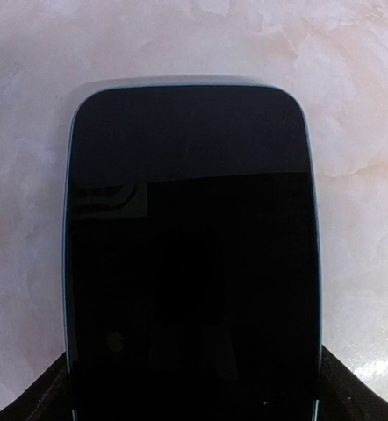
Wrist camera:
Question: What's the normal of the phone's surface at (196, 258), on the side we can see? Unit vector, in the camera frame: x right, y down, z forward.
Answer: [0.04, -0.14, -0.99]

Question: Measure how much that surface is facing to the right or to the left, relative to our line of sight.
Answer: To the right by 2°.

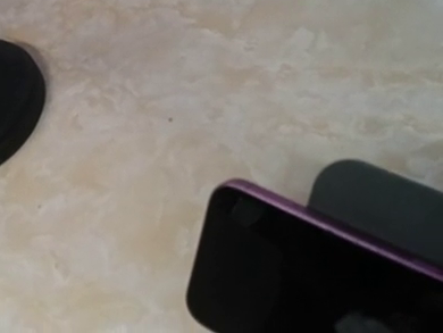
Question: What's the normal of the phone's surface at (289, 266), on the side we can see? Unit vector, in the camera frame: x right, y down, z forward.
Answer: [-0.49, 0.29, -0.82]

